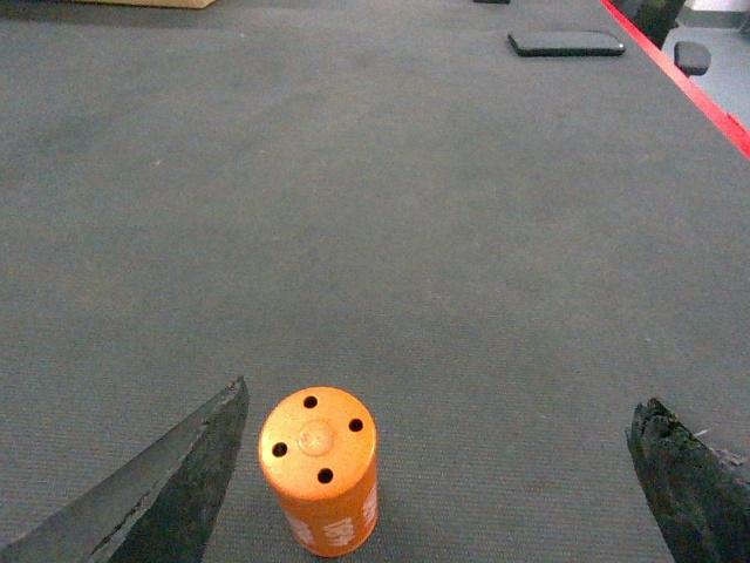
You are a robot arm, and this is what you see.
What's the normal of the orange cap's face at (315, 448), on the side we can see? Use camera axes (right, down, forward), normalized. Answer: x=0.01, y=-0.70, z=-0.71
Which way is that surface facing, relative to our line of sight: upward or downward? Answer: Upward
